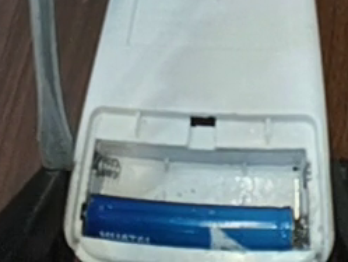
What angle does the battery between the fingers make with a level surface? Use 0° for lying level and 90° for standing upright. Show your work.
Ends: right x=294, y=231; left x=84, y=214
Axis, left to right (right, down, forward): (0.99, 0.07, -0.12)
Up: (-0.49, -0.32, -0.81)
Result: 24°.

